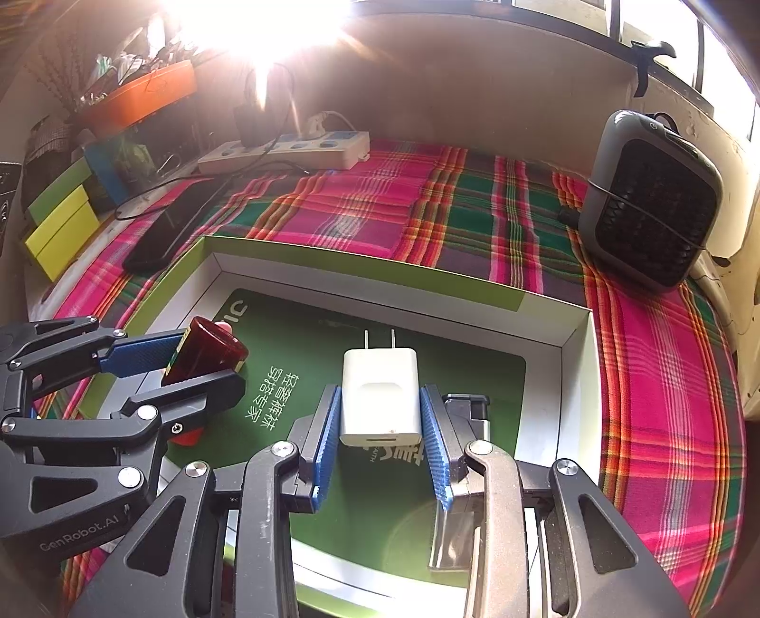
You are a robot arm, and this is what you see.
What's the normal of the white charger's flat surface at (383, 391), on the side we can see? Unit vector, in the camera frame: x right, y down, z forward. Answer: [-0.05, -0.67, -0.74]
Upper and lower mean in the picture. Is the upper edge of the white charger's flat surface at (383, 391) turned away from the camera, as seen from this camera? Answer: Yep
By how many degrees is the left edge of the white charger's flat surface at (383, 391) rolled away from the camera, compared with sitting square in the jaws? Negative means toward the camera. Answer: 3
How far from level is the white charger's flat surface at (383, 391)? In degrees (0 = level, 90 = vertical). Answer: 3°
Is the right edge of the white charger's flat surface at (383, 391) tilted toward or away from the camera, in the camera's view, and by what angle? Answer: Toward by 3°
